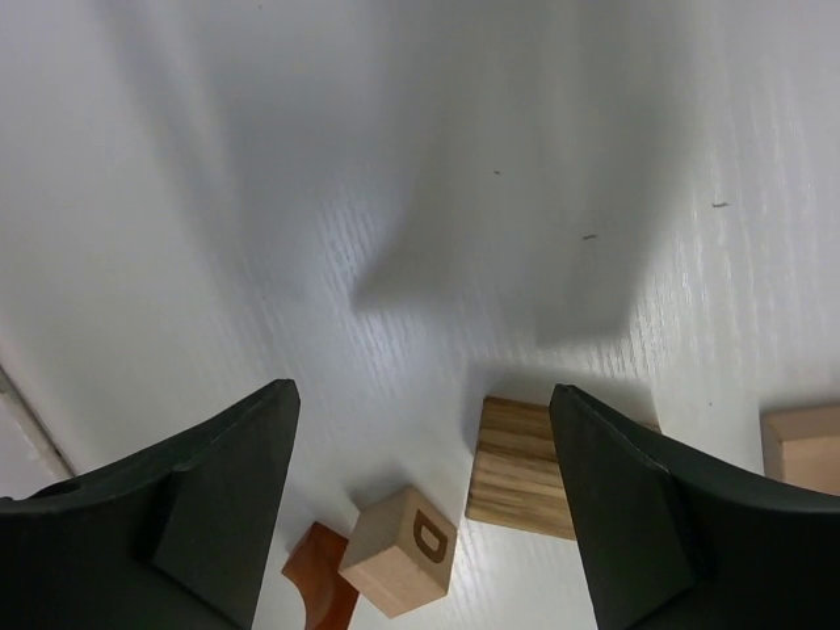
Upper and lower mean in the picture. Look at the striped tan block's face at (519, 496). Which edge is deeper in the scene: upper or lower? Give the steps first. Normal (right, down, forward): (-0.19, 0.34, -0.92)
Result: Lower.
